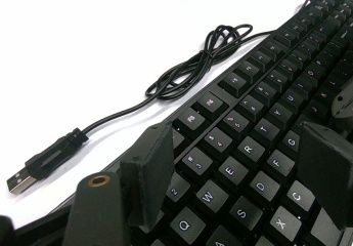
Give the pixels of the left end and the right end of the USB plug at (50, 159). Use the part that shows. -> (9, 190) and (83, 133)
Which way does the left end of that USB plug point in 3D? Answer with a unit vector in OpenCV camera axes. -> [-0.68, 0.66, -0.31]
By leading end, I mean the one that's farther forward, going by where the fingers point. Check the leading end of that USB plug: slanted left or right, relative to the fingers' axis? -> right
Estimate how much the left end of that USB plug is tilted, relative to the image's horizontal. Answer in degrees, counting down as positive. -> 38
